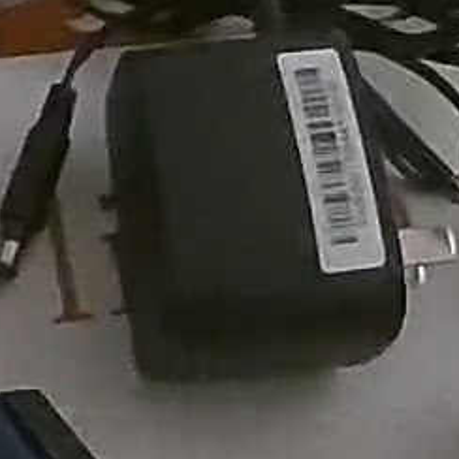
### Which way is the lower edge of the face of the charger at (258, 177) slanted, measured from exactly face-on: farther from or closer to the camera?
closer

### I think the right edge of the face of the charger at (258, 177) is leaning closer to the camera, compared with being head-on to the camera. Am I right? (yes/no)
no

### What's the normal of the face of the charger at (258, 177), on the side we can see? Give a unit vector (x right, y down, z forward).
[0.24, -0.37, -0.90]

